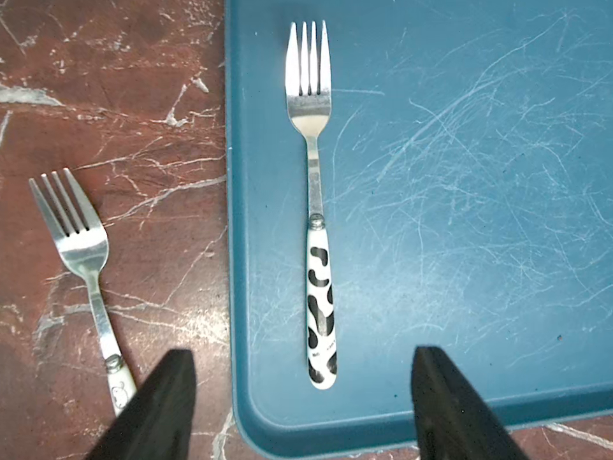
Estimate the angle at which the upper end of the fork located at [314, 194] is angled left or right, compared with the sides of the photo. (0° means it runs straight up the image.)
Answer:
3° left
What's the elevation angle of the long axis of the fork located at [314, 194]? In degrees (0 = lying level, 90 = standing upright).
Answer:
4°
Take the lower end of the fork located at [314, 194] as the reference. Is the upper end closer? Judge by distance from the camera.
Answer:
Yep
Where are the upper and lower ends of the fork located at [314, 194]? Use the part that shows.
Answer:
[306, 21] and [324, 389]
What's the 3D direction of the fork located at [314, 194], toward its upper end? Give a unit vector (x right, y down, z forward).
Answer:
x=-0.05, y=-0.97, z=-0.23
